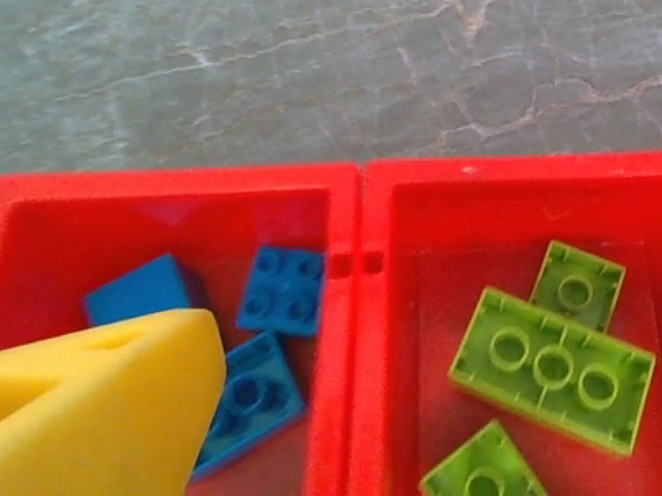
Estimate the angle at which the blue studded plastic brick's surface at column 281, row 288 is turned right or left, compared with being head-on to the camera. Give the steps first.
Normal (right, down, forward): (-0.21, -0.16, -0.97)
Result: left by 16°
